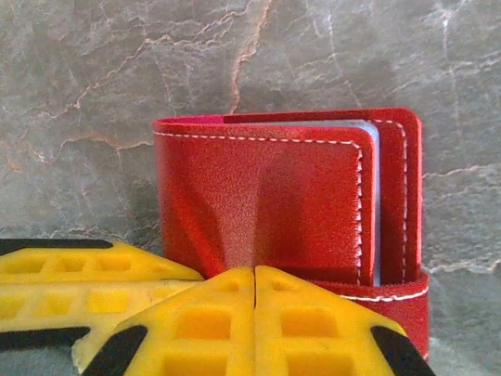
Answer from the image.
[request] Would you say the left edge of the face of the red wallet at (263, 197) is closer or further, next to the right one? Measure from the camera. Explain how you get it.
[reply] Normal (right, down, forward): (-0.52, 0.24, -0.82)
Result: further
